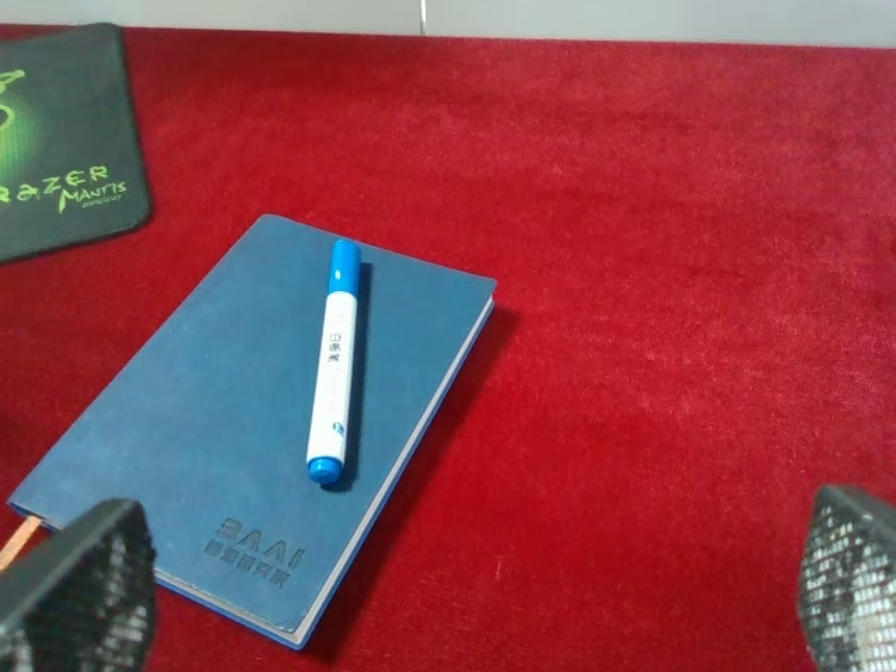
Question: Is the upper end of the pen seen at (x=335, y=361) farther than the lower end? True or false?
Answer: True

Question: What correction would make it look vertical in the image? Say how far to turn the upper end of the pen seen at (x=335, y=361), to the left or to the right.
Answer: Turn it left by 6°

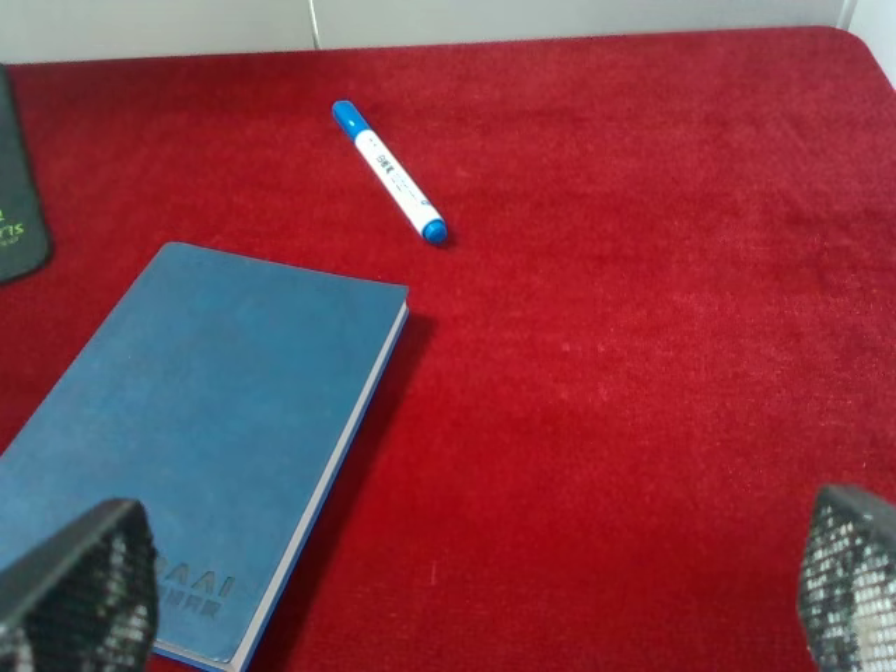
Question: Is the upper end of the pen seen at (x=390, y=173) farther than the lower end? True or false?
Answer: True

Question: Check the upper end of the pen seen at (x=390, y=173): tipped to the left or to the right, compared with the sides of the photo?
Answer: Left

